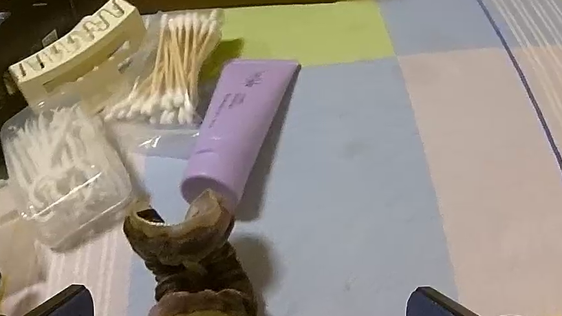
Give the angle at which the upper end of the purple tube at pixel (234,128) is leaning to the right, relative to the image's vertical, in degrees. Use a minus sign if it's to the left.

21

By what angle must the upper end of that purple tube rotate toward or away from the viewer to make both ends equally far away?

Turn it toward the viewer by 50 degrees

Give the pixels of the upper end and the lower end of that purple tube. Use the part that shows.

(266,47) and (203,209)

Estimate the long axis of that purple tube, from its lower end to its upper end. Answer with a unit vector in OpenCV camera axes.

[0.18, -0.67, 0.72]

